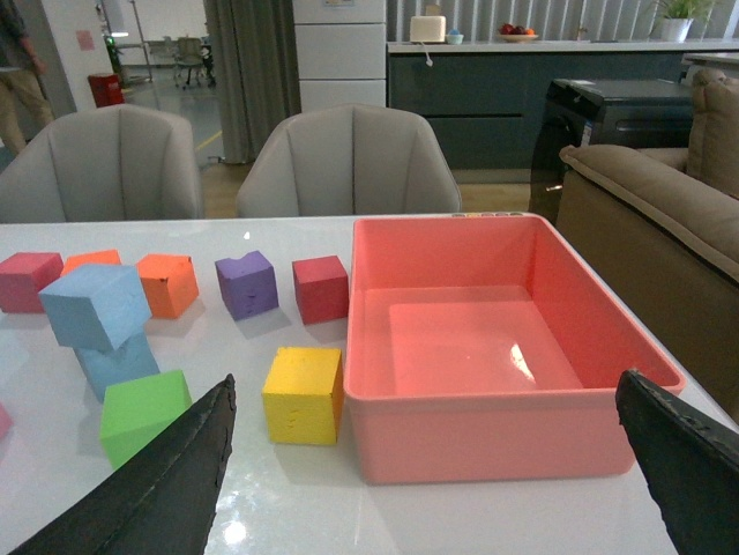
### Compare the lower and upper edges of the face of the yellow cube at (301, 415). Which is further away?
The lower edge.

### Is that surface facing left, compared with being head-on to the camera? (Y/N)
Y

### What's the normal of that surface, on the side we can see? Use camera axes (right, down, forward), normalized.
(-0.08, 0.50, -0.86)

